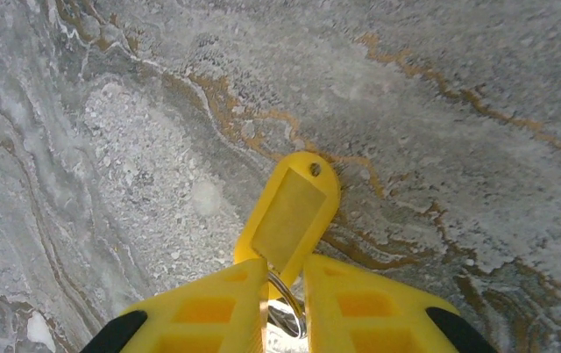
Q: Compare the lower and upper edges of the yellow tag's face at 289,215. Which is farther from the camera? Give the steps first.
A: Normal (right, down, forward): x=-0.42, y=0.15, z=-0.90
Result: the lower edge
